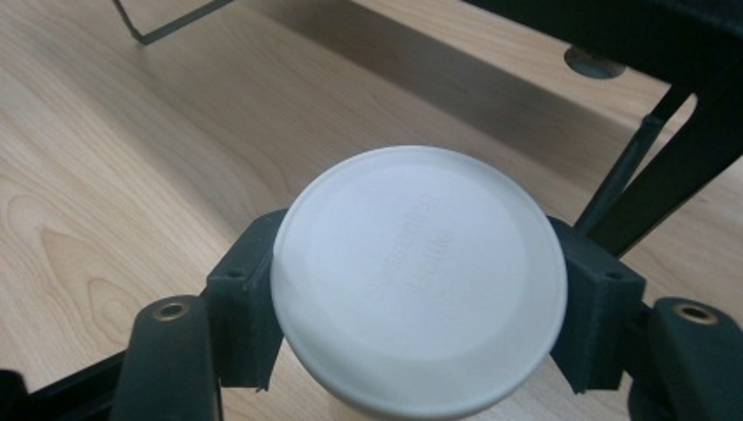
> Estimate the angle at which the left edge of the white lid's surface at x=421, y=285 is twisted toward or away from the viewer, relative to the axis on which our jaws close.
away from the viewer by 3°
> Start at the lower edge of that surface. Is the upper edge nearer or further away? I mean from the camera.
further away
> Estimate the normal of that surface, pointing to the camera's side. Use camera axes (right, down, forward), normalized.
[-0.04, -0.57, -0.82]
